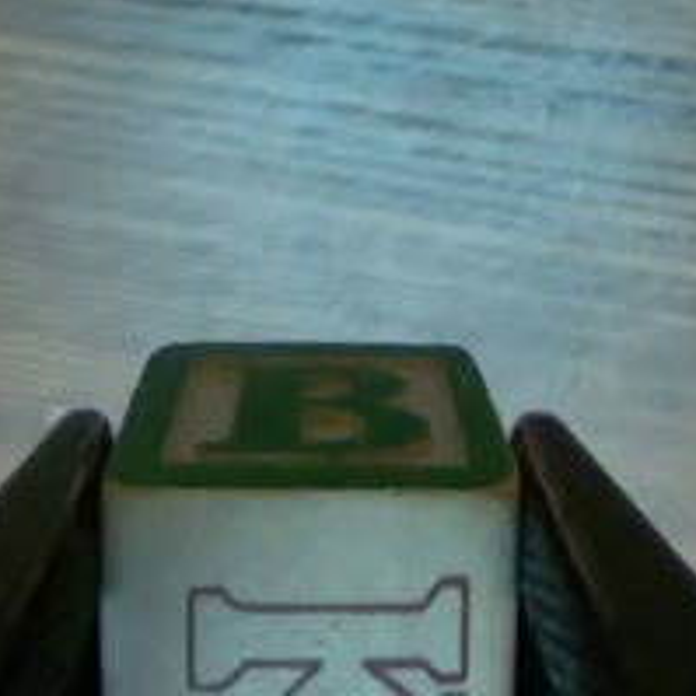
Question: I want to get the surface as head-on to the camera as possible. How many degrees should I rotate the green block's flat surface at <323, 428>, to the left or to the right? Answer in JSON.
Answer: {"turn": "left", "degrees": 2}

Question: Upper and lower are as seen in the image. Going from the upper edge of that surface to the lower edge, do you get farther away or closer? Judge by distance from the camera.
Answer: Closer.

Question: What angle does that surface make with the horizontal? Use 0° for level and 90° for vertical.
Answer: 66 degrees.

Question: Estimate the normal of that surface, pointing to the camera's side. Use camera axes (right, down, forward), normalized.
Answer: (0.02, -0.91, -0.40)

